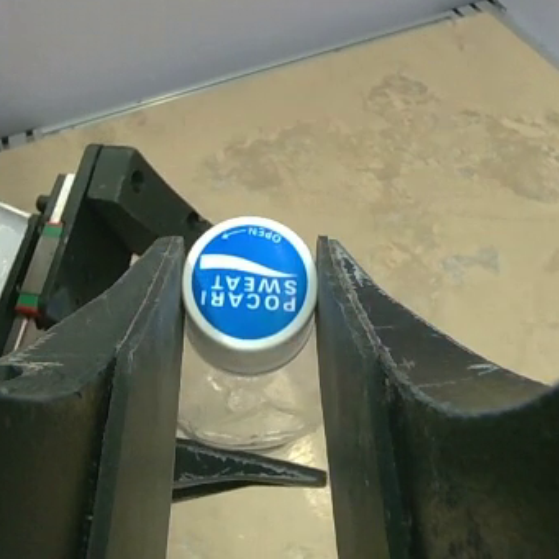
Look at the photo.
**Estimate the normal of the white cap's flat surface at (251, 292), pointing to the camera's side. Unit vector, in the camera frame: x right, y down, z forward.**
(0.01, -0.28, -0.96)

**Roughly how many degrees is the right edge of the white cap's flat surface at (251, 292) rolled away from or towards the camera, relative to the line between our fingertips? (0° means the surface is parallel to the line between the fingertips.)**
1 degree towards

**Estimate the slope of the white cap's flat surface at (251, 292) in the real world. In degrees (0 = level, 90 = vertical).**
18 degrees

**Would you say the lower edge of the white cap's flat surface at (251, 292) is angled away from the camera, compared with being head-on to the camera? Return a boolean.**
false

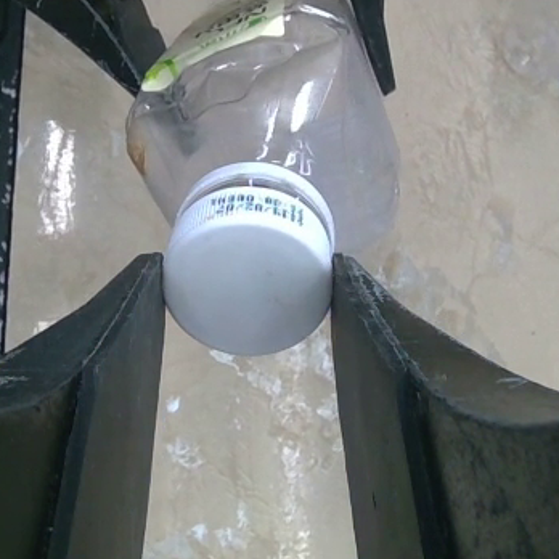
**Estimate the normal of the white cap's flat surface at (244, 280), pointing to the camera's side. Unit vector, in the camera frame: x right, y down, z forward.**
(-0.02, 0.53, -0.85)

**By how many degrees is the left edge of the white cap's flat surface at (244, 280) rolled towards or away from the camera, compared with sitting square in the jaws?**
3 degrees away

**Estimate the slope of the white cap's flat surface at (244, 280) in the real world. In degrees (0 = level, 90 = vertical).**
40 degrees

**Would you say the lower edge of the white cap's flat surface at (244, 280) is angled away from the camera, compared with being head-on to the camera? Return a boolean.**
true

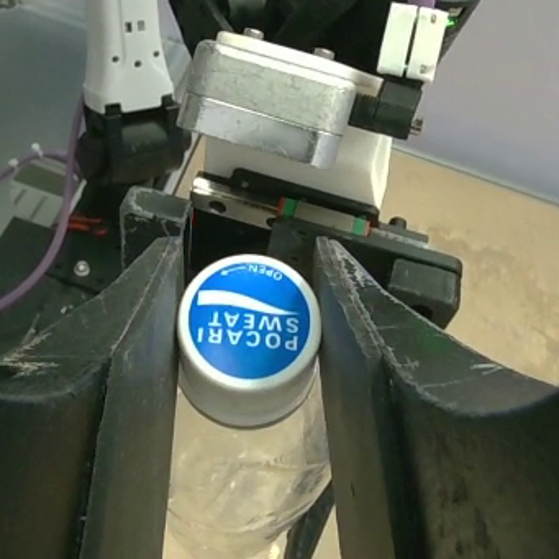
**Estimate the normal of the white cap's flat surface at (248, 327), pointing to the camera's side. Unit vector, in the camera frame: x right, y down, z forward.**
(0.09, -0.51, -0.85)

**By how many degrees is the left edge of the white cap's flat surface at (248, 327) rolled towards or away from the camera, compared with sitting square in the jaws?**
3 degrees towards

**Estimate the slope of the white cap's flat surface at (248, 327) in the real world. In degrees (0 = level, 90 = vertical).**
11 degrees

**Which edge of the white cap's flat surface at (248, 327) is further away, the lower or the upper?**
upper

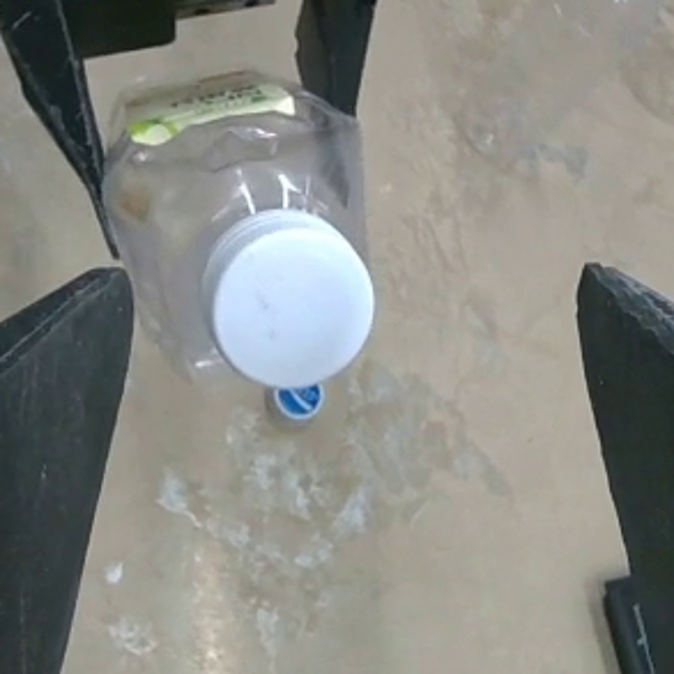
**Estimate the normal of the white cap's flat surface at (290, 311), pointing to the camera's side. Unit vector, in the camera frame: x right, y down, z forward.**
(0.24, 0.28, -0.93)

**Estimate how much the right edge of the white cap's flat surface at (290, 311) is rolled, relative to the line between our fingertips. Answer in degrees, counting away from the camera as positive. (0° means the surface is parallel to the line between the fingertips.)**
16

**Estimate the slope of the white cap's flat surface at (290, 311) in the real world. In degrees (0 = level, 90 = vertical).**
34 degrees

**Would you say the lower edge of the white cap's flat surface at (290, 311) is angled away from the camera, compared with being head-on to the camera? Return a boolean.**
true

